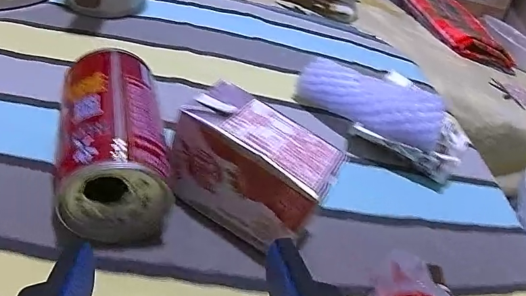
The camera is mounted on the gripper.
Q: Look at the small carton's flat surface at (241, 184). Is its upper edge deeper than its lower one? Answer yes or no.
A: no
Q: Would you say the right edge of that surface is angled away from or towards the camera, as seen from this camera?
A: towards
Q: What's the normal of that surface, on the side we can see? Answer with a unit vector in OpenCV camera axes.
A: [-0.43, 0.45, -0.78]
